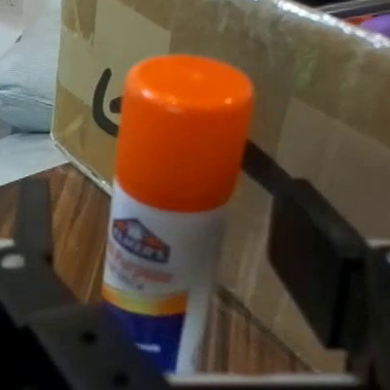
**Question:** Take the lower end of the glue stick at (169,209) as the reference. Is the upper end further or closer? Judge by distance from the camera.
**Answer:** closer

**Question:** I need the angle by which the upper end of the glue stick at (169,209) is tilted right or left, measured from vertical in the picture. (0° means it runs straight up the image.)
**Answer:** 7 deg right

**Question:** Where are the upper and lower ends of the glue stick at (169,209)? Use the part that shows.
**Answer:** (188,55) and (150,369)

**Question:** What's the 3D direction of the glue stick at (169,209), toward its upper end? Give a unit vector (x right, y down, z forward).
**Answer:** x=0.12, y=-0.84, z=-0.54

